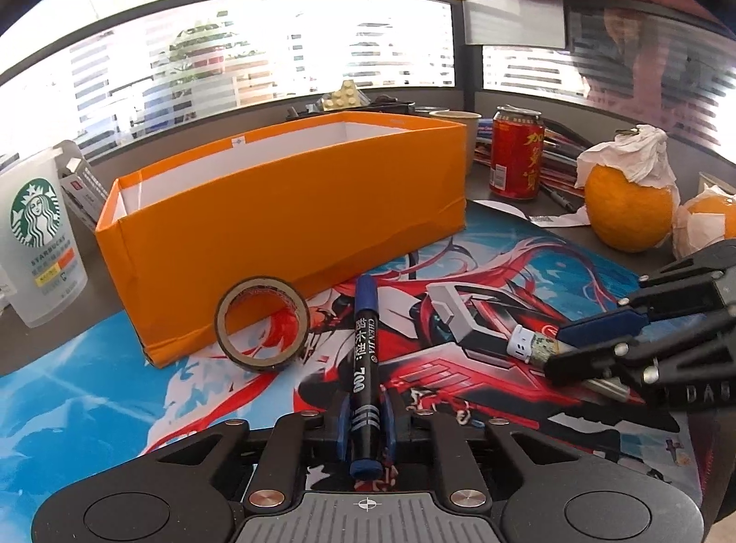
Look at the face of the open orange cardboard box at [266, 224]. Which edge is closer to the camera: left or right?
left
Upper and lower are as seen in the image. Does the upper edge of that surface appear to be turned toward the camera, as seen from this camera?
yes
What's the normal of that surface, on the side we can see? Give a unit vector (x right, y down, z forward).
x=0.57, y=0.38, z=-0.73
